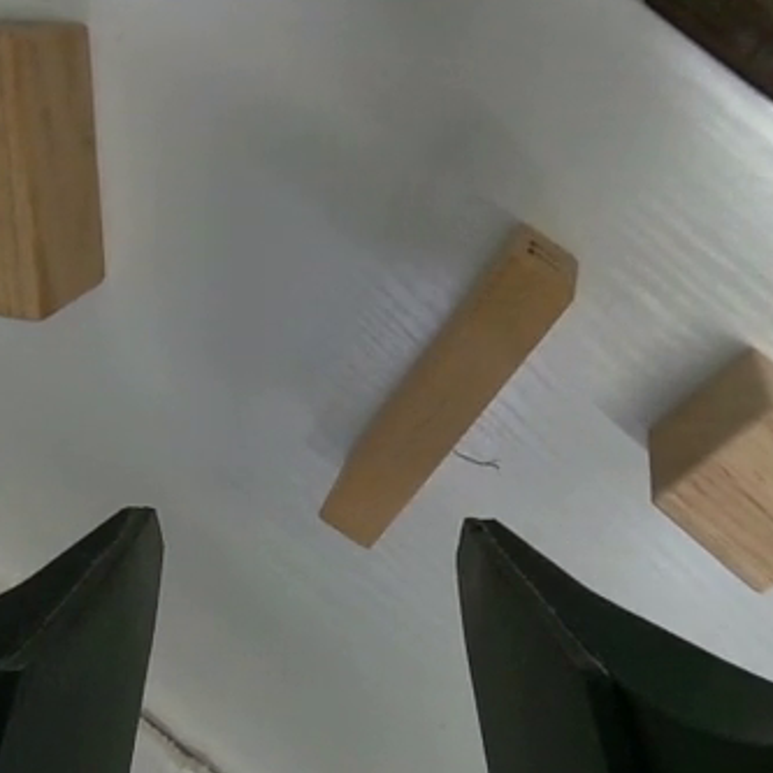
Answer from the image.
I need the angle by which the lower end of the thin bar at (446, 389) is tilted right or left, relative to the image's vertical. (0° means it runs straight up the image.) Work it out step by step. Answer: Ends: lower (340, 531); upper (555, 243)
Result: Left by 37 degrees.
